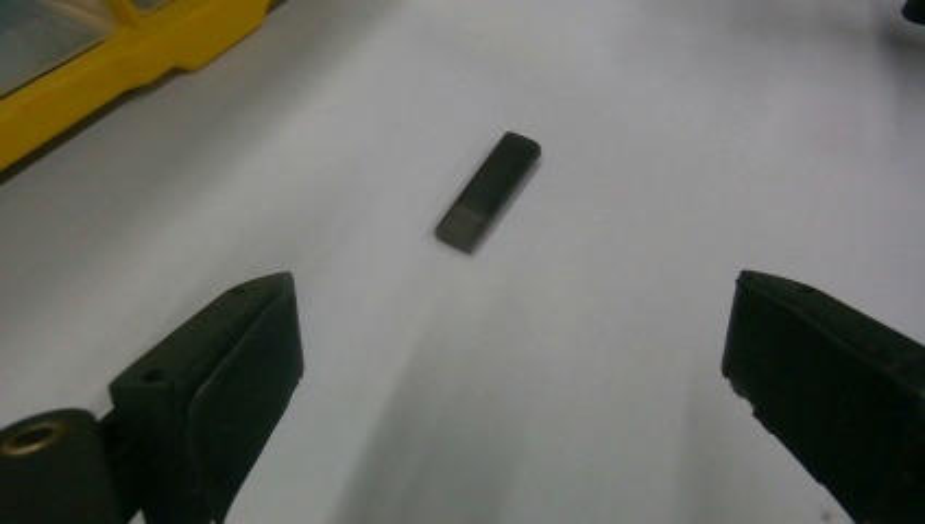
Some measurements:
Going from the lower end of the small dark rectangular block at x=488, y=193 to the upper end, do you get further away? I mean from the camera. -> yep
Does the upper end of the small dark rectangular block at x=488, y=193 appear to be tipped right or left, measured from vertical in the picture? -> right
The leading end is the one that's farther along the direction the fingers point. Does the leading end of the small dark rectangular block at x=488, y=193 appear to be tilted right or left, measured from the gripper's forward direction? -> right
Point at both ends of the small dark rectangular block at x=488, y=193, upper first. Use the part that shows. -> x=529, y=138 and x=449, y=245
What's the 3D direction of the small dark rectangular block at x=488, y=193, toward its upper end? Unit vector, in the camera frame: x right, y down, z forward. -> (0.51, -0.73, 0.46)
